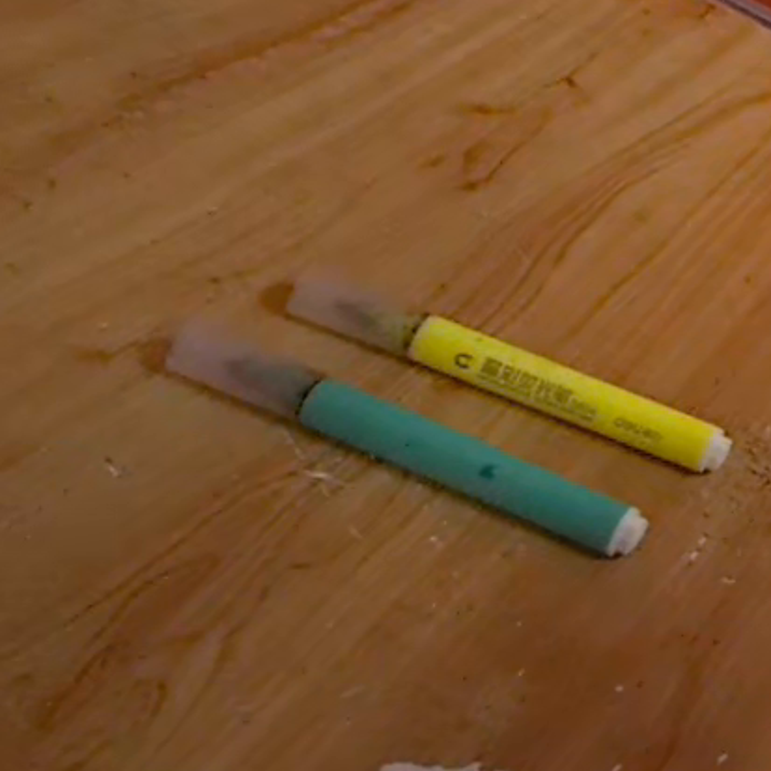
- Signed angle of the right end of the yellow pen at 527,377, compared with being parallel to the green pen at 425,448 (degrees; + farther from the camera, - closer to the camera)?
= 2
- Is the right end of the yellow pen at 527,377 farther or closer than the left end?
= closer
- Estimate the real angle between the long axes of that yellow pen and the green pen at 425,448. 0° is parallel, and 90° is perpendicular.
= 3°
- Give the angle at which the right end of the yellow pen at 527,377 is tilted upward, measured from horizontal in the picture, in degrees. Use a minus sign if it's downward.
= -21
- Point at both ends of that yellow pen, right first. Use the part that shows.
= 727,455 and 292,287
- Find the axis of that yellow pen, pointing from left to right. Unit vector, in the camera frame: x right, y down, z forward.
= [0.84, 0.41, -0.35]
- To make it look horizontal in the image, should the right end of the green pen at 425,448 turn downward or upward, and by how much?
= turn it 23° upward
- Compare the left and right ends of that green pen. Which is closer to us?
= the right end
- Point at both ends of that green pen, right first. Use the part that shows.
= 640,538 and 170,340
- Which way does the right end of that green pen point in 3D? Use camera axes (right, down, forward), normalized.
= [0.81, 0.45, -0.37]
